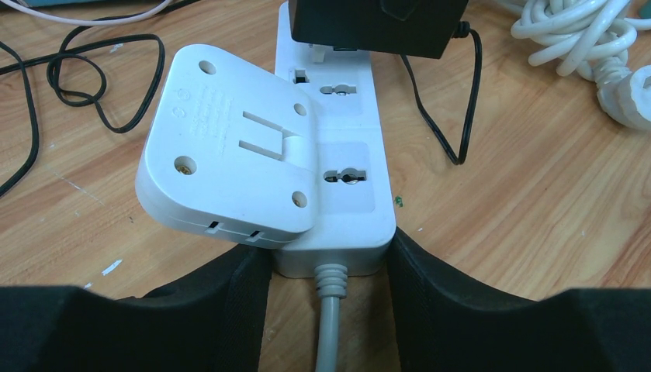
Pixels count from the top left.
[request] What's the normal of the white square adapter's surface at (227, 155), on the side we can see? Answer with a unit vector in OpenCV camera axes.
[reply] (0.59, -0.45, -0.67)
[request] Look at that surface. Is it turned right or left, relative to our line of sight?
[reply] Right.
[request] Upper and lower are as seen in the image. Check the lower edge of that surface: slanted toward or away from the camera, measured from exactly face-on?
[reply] Toward.
